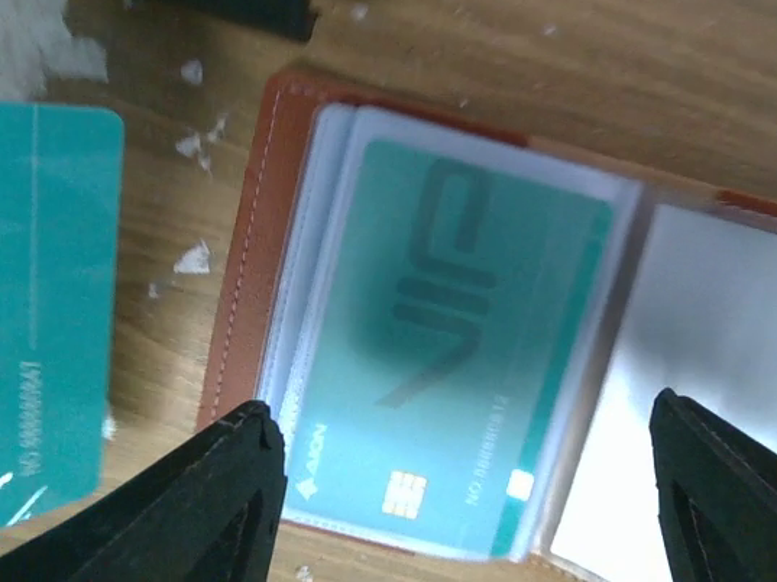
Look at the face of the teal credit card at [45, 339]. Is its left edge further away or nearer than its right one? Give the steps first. Normal (right, down, forward): (0.69, 0.45, -0.57)
Result: nearer
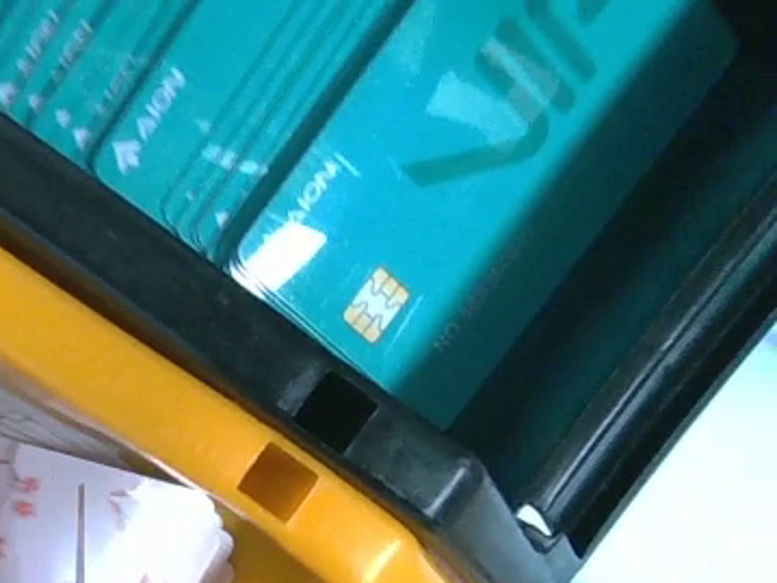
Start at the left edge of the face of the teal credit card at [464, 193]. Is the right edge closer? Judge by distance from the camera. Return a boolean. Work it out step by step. Normal (right, down, forward): (0.43, -0.13, -0.89)
Result: false
